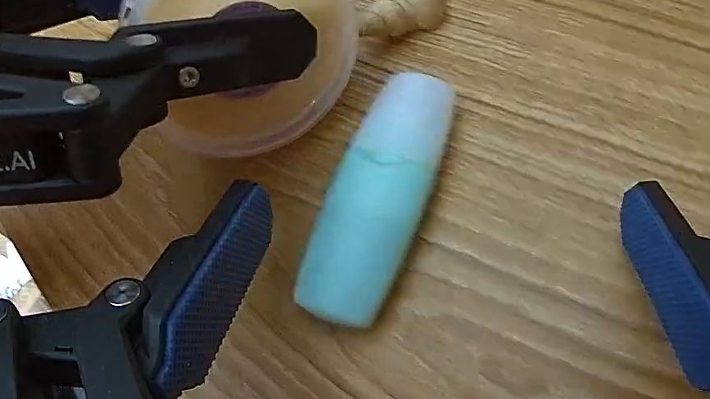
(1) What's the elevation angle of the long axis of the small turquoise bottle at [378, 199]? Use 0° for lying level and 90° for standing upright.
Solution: 4 degrees
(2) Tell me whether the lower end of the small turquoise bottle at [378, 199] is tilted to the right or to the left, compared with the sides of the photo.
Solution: Left
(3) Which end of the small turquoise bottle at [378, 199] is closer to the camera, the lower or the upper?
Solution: Lower
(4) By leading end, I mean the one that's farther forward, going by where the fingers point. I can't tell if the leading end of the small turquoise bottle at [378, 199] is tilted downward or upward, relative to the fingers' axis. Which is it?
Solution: Up
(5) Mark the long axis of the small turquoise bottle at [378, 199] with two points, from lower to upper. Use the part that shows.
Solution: [331, 322] and [425, 74]
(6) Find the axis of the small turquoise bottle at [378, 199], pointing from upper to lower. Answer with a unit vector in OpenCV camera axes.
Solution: [-0.36, 0.90, -0.25]
